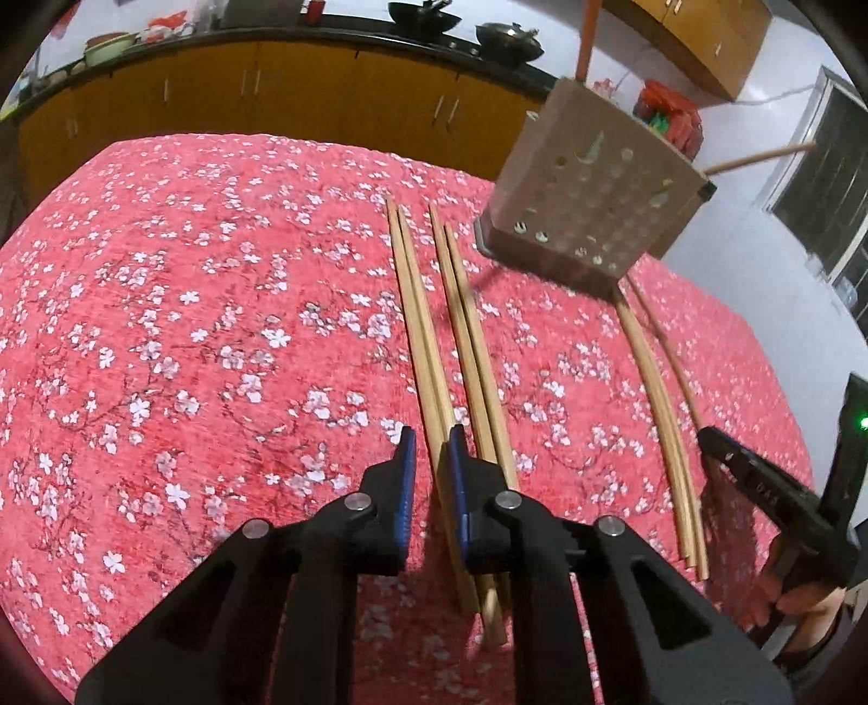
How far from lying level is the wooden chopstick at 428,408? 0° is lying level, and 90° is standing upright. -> 0°
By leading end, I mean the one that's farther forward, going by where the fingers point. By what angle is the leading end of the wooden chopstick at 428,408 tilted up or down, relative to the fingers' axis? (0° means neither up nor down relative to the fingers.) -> Up by 40°
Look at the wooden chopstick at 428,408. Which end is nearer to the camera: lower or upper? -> Lower
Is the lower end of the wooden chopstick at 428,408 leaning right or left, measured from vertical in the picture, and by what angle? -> Right by 10°
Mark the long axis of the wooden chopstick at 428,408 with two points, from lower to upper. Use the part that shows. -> 468,615 and 392,197
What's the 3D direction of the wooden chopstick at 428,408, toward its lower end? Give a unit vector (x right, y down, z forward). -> [0.17, 0.81, -0.56]
